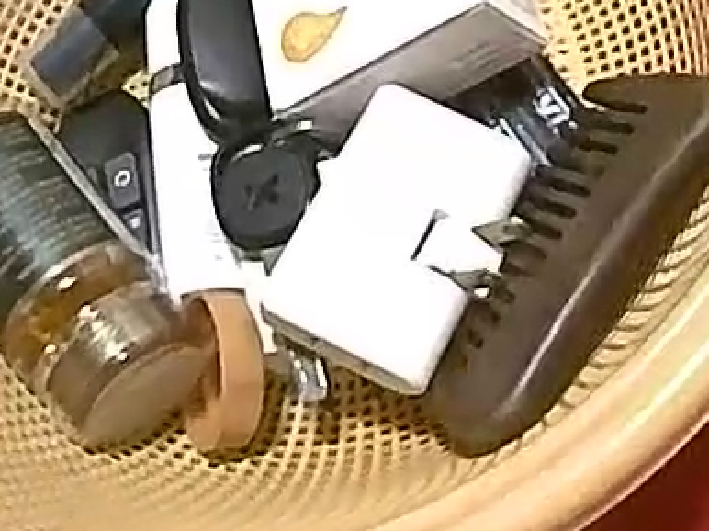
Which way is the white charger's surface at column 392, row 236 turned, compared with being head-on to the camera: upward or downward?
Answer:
Up
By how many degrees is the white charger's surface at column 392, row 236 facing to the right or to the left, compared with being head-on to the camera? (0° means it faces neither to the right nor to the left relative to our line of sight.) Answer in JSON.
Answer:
{"direction": "right", "degrees": 5}
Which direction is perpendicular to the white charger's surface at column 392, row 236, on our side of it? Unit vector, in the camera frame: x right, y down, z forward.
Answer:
[0.04, -0.32, -0.95]
